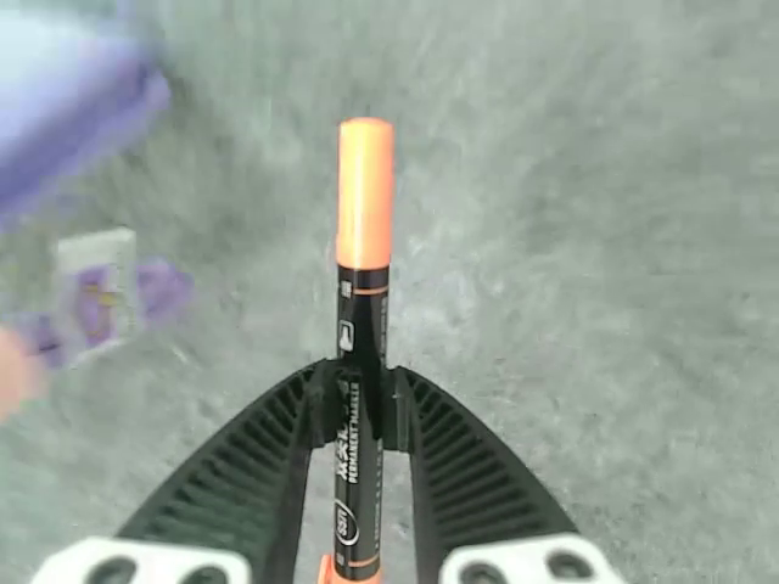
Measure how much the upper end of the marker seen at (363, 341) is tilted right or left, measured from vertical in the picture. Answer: 2 deg right
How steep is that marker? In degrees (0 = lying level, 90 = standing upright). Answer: 3 deg
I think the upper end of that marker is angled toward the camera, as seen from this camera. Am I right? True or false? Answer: true
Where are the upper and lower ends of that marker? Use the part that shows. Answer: (370, 118) and (354, 583)
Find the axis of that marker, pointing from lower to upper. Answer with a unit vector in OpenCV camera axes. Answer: x=0.04, y=-0.97, z=-0.22
